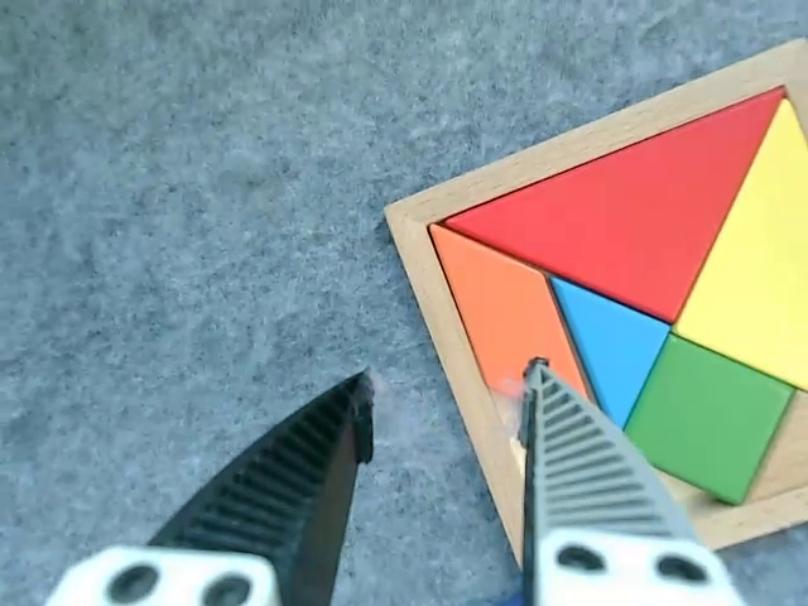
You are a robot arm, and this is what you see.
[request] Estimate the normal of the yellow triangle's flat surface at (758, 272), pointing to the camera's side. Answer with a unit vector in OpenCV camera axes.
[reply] x=-0.14, y=0.02, z=-0.99
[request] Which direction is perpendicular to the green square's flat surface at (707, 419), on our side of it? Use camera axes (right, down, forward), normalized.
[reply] x=-0.11, y=0.01, z=-0.99
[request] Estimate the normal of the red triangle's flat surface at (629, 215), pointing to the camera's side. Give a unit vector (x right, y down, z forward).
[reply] x=-0.14, y=0.02, z=-0.99
